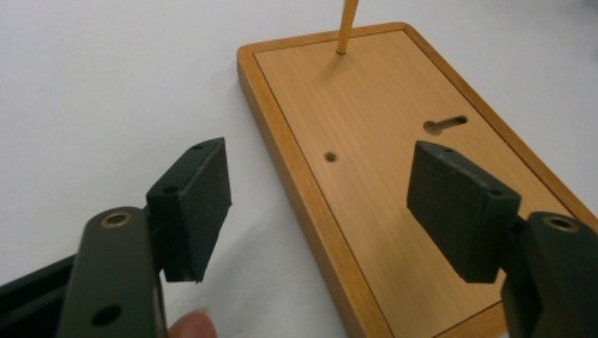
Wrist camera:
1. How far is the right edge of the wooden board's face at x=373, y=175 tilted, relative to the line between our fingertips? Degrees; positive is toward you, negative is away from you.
-7
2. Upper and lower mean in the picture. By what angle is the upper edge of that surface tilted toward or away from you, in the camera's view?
away by 33°
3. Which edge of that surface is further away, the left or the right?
right
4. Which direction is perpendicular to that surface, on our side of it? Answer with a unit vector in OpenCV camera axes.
[0.12, -0.54, -0.84]
